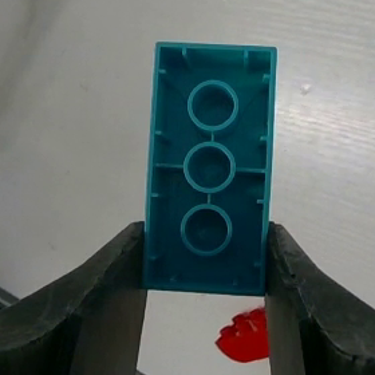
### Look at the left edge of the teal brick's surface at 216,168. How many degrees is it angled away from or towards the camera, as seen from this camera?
6° away from the camera

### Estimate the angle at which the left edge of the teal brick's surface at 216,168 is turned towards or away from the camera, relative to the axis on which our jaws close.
5° away from the camera

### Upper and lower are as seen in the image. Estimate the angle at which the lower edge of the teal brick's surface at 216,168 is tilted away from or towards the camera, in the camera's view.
6° towards the camera

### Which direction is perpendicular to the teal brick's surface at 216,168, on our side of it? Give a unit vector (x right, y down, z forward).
x=-0.16, y=-0.06, z=-0.98

